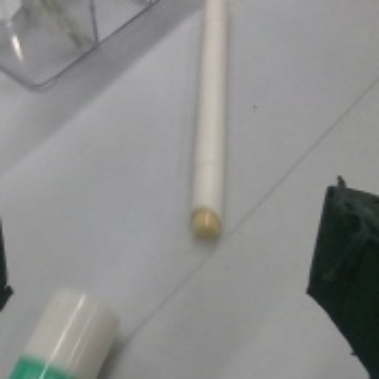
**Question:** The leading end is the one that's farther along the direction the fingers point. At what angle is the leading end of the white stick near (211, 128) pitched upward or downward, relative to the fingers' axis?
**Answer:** 41° up

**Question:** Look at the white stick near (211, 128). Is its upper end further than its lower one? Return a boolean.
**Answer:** True

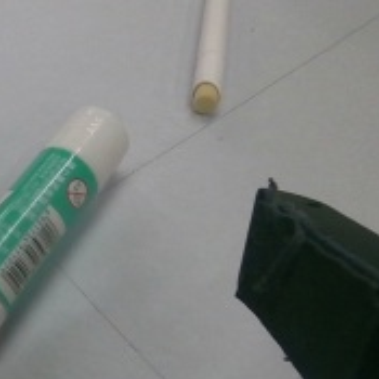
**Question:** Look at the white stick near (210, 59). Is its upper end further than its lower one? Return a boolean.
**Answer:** True

